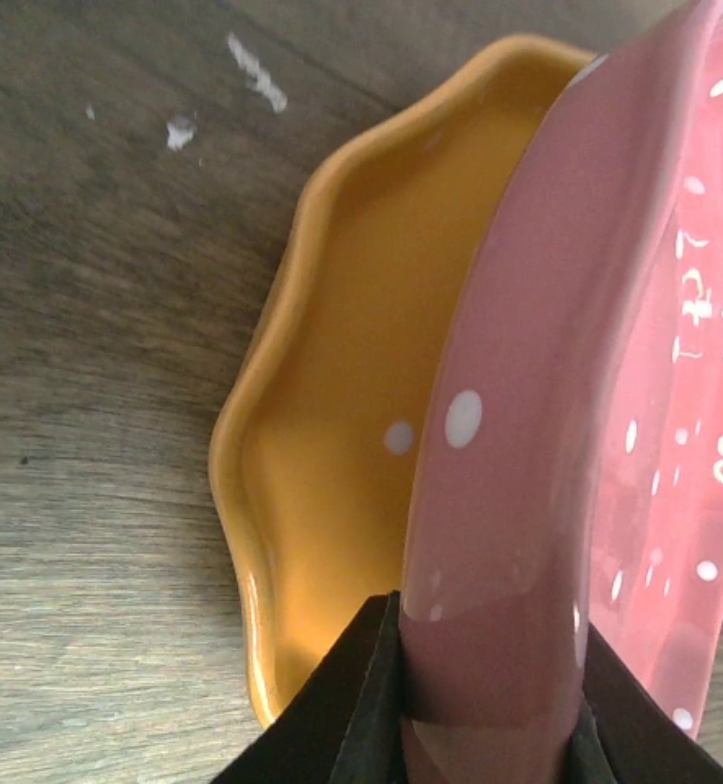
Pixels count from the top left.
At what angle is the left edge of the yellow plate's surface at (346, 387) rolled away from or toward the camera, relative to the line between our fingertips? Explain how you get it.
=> Normal (right, down, forward): x=0.45, y=0.10, z=-0.88
Line between the fingertips: x=0.99, y=-0.01, z=-0.17
Result: 37 deg toward the camera
